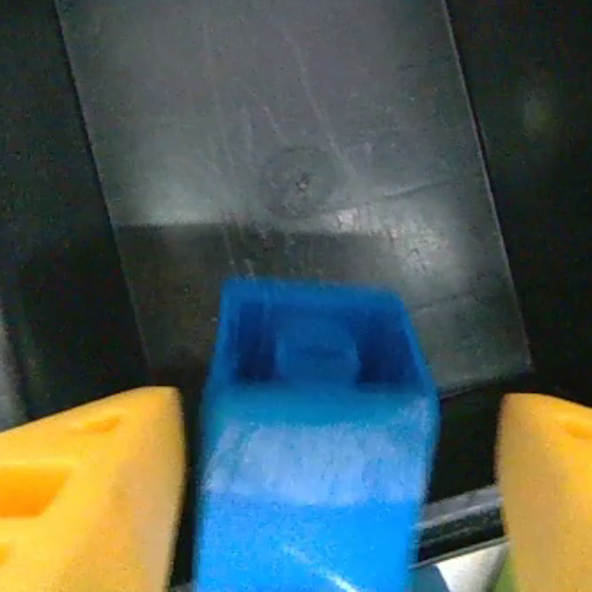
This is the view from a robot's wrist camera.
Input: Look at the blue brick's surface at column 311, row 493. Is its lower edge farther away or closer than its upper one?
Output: farther away
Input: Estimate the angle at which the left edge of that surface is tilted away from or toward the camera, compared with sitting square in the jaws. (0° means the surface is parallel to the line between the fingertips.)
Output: 6 degrees toward
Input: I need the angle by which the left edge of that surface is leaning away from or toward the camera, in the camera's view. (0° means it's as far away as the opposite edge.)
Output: 4 degrees toward
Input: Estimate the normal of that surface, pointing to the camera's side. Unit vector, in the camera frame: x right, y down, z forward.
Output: (0.04, 0.11, -0.99)
